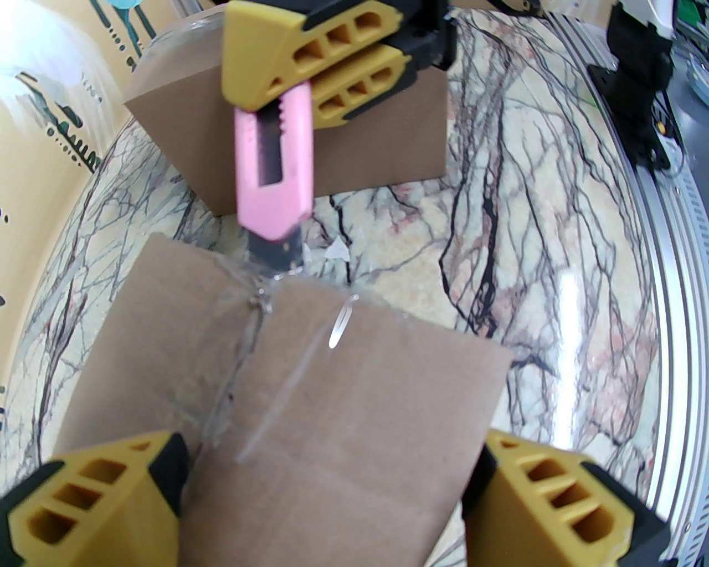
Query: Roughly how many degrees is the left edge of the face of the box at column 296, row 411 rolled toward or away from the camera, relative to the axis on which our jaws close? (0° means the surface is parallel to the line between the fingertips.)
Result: away by 16 degrees
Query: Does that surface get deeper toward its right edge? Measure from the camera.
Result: no
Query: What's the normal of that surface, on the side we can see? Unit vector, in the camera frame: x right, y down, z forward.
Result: x=-0.16, y=-0.42, z=-0.89
